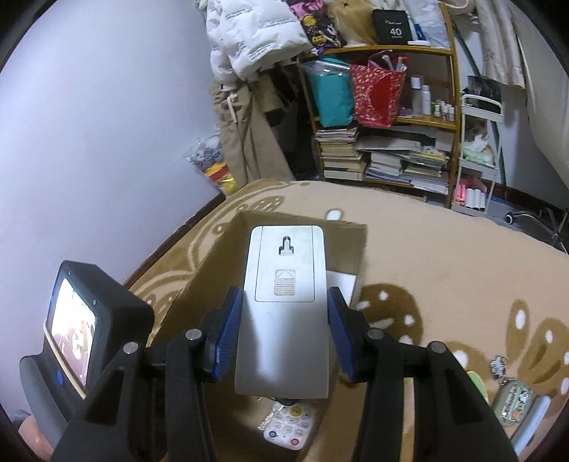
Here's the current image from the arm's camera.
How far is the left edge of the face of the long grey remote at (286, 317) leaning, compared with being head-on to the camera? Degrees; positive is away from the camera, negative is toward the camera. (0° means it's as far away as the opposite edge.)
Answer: 4
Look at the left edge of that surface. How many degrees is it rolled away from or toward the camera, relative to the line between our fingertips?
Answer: away by 5°
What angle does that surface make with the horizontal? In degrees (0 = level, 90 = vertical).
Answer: 14°
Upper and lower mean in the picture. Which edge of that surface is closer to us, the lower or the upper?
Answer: lower
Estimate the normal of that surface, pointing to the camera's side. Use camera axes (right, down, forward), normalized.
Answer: x=-0.07, y=-0.59, z=-0.80
